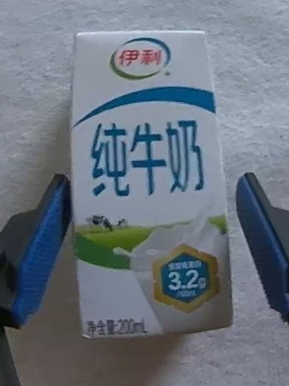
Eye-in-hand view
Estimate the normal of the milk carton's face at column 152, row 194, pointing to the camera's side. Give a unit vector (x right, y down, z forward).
[0.07, -0.08, -0.99]
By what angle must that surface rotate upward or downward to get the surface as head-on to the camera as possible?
turn it downward by 4 deg
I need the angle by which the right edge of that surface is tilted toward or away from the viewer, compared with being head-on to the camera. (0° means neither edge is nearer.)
away from the viewer by 5 deg
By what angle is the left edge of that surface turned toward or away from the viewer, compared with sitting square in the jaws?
toward the viewer by 5 deg
